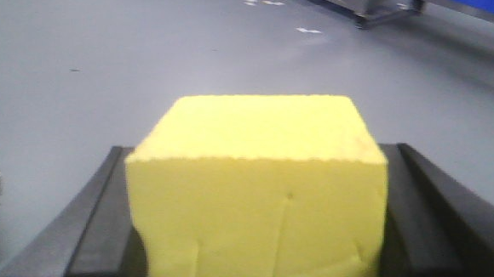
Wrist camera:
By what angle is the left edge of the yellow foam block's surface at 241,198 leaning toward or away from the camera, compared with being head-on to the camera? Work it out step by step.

Normal (right, down, forward): (-0.03, 0.41, -0.91)
Result: Away by 3 deg

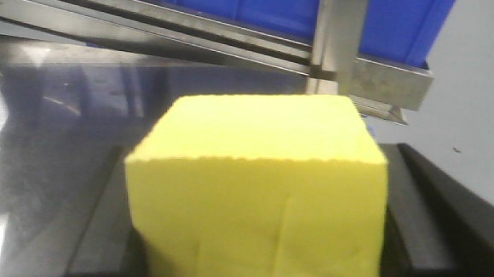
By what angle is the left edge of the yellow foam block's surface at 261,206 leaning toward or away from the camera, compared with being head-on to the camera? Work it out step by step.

Normal (right, down, forward): (-0.06, 0.52, -0.85)
Result: Away by 3 deg

